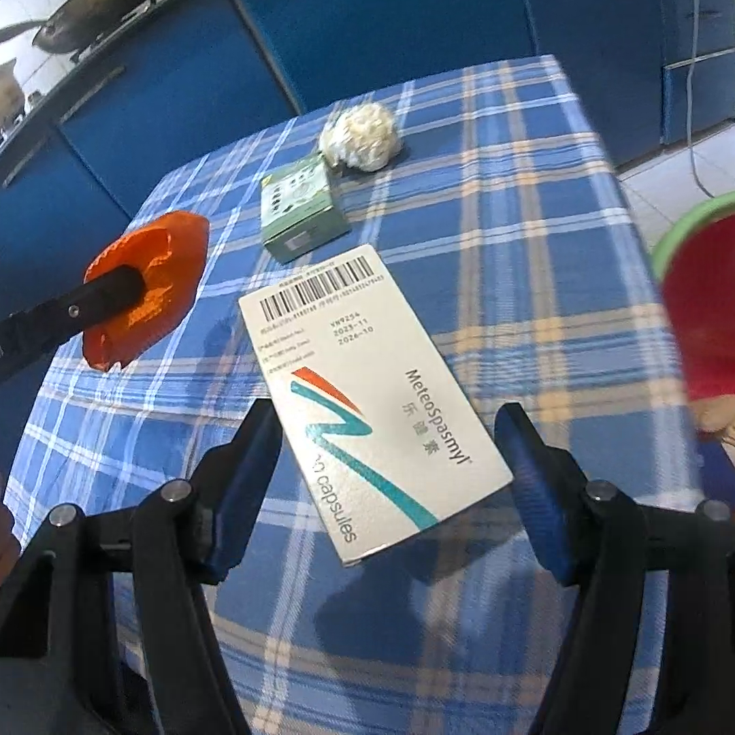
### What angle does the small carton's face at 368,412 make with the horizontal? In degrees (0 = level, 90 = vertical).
19°

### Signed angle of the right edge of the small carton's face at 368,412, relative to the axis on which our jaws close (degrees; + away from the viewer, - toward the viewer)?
-5

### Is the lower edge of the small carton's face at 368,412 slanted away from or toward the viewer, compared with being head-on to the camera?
Toward

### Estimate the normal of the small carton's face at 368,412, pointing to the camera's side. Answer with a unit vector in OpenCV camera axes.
(-0.12, -0.38, -0.92)

